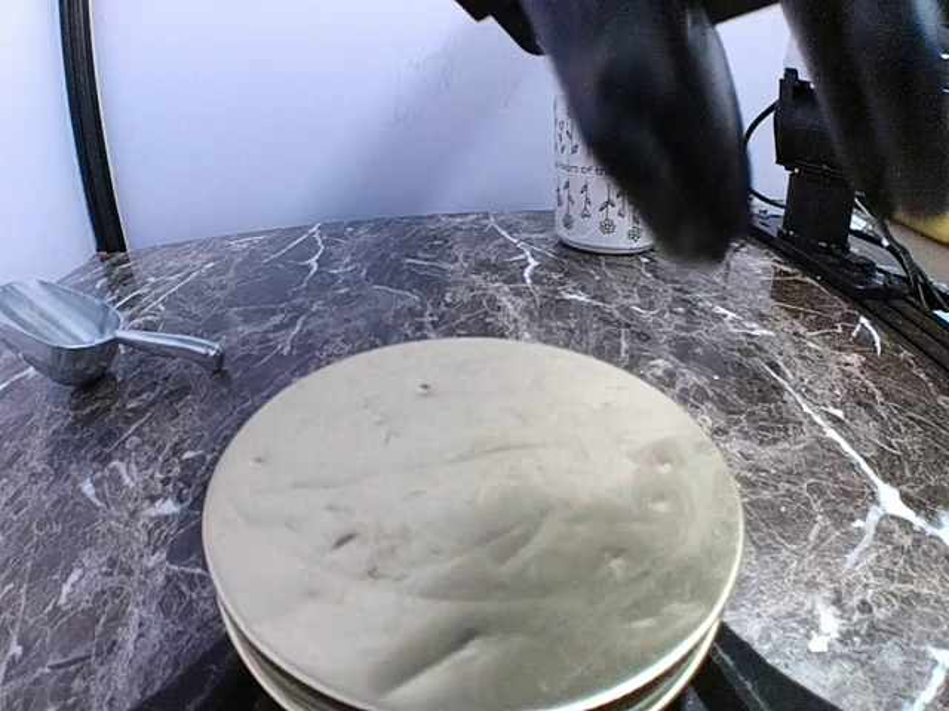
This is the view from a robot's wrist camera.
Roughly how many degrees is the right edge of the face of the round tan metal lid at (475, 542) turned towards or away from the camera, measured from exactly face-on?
1° away from the camera
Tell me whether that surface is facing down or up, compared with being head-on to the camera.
Up
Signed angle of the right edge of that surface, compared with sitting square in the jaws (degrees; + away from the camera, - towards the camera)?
2
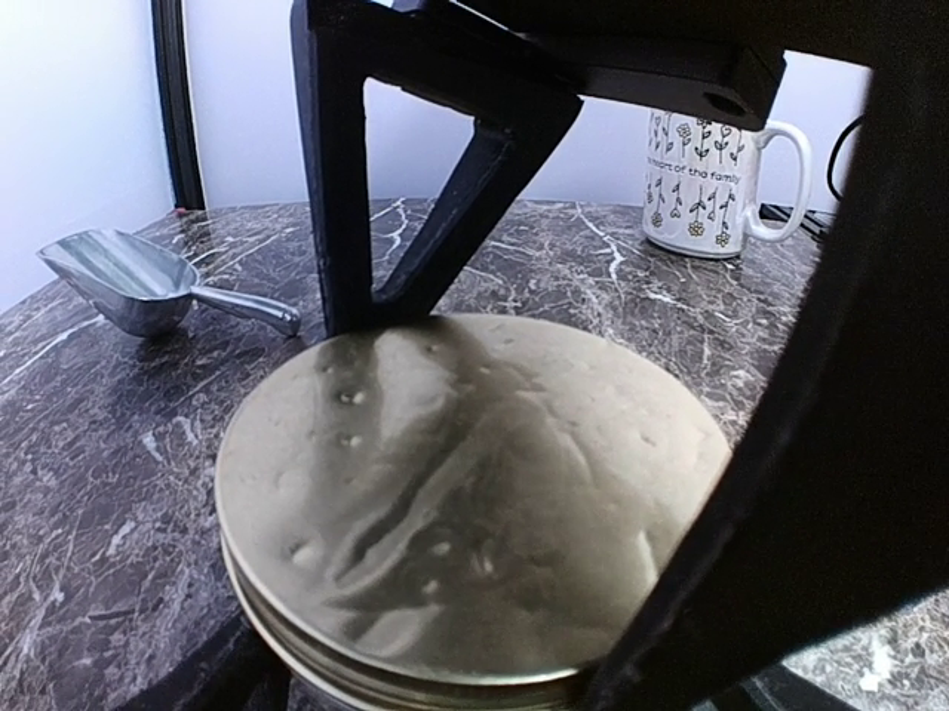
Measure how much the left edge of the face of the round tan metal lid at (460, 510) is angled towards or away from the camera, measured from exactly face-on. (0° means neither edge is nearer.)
1° towards the camera
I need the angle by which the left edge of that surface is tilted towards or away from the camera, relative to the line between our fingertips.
2° towards the camera
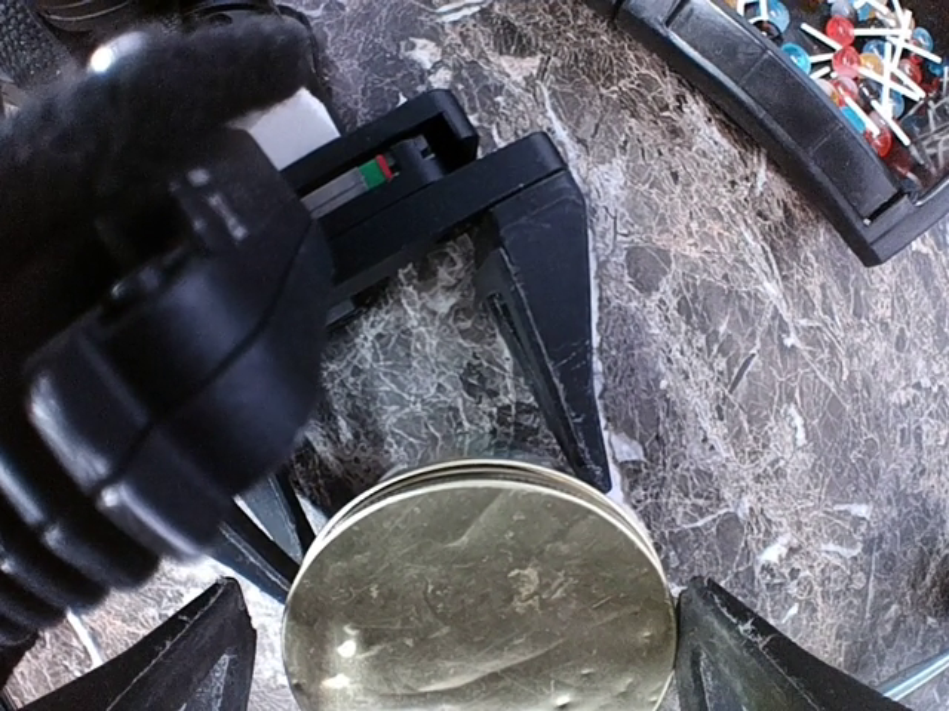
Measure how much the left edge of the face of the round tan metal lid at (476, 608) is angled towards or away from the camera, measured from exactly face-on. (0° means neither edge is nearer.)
0°
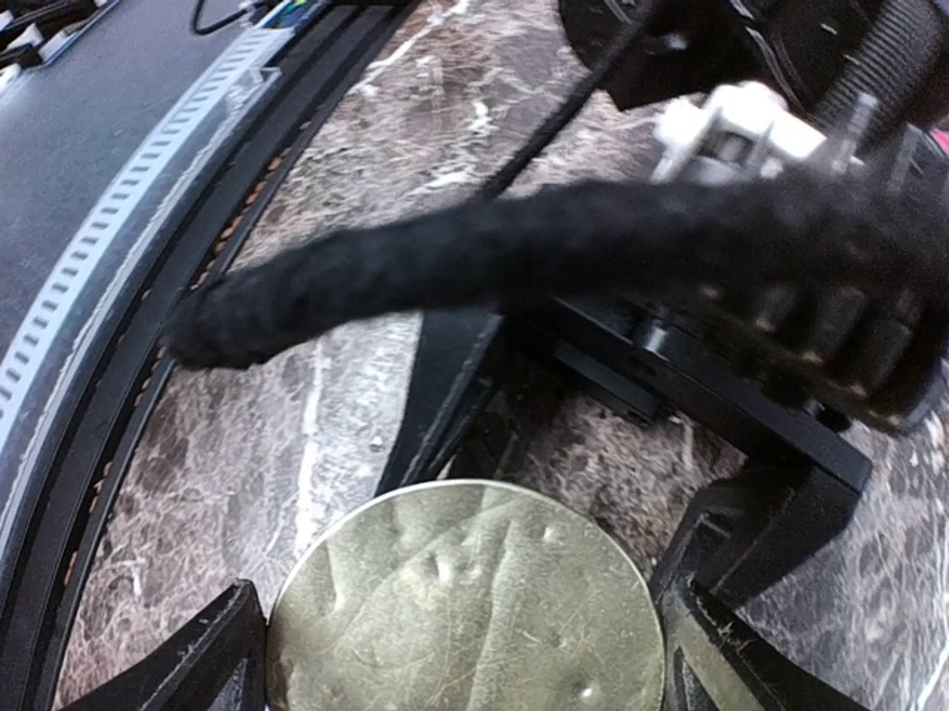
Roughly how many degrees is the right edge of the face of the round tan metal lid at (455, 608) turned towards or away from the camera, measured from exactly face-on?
2° towards the camera
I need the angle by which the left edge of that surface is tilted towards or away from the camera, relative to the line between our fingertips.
1° away from the camera
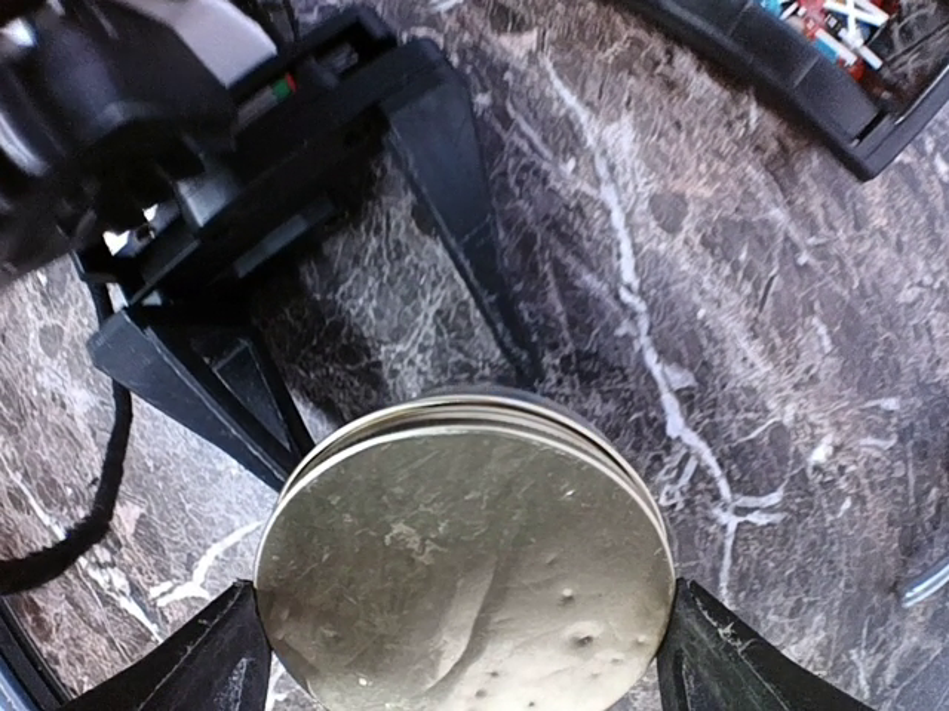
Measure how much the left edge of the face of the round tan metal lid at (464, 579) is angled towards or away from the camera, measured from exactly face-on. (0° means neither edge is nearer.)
2° away from the camera
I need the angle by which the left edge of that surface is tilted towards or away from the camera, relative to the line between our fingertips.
2° away from the camera
